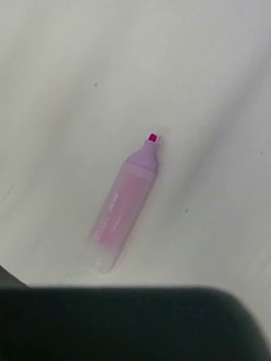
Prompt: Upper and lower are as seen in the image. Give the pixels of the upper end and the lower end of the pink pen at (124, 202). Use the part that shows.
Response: (154, 134) and (94, 269)

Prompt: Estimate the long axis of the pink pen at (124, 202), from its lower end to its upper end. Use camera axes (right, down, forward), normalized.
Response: x=0.38, y=-0.92, z=0.05

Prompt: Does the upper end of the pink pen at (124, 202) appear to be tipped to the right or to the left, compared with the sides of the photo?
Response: Right

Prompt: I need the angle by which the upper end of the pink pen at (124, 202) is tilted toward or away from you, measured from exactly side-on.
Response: 0 degrees

